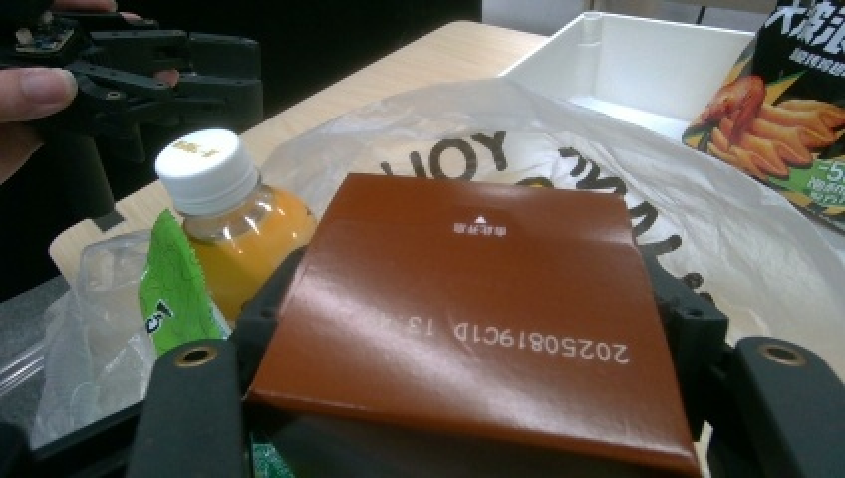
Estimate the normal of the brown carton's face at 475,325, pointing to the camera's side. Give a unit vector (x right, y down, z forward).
(-0.04, -0.71, -0.70)
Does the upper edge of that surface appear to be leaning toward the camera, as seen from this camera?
no
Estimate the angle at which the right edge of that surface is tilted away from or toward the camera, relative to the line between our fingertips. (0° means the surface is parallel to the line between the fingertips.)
toward by 3 degrees
